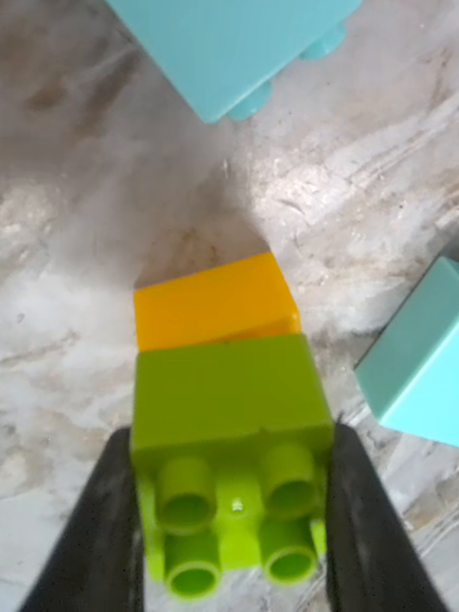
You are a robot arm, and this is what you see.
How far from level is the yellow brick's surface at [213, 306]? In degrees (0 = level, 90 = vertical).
89 degrees

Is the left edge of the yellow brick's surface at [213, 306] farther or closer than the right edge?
farther

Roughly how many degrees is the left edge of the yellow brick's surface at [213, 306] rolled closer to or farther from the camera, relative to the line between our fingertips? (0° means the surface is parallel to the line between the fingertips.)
farther from the camera by 9 degrees

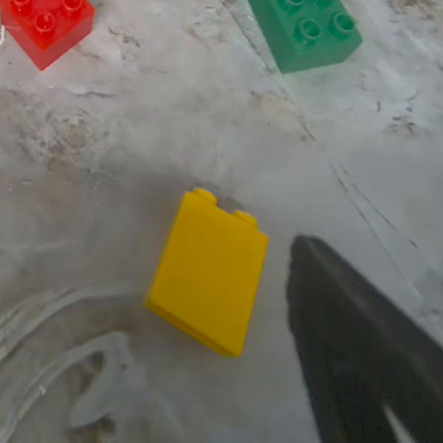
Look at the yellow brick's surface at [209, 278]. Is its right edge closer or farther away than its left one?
farther away

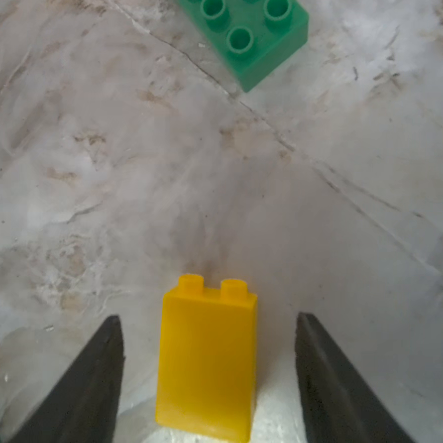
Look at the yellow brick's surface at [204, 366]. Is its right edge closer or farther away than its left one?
closer

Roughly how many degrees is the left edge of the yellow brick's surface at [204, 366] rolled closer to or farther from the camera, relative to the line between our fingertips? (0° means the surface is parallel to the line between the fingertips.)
farther from the camera by 13 degrees

